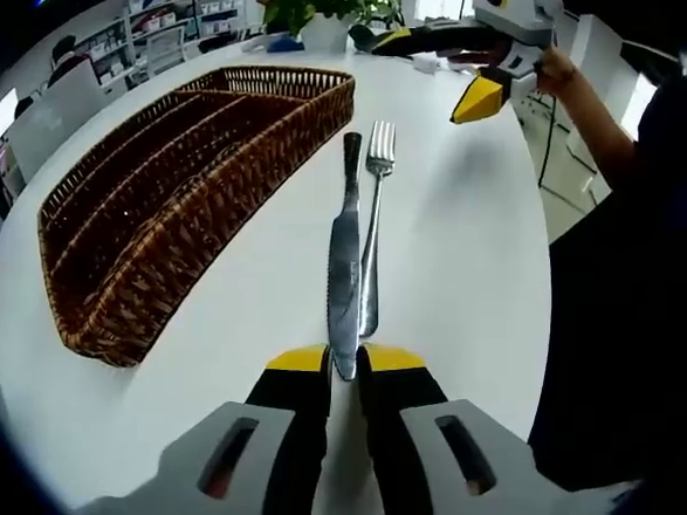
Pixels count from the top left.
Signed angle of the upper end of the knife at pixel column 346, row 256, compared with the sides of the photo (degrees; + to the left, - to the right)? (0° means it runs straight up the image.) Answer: -3
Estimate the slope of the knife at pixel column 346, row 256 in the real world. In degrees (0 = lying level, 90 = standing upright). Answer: 0 degrees
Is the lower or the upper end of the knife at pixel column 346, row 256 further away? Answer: the upper end
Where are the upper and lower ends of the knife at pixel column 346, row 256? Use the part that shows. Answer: column 352, row 132 and column 338, row 379
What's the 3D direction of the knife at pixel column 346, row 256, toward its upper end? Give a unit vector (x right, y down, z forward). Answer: (0.06, -0.84, 0.54)
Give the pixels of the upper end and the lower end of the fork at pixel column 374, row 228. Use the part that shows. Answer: column 382, row 121 and column 362, row 336
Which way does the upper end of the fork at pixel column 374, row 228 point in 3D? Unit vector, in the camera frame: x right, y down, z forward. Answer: (0.15, -0.84, 0.52)
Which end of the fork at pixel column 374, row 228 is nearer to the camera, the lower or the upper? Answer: the lower end
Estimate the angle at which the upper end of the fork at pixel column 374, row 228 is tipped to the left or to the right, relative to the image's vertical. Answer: 5 degrees to the right
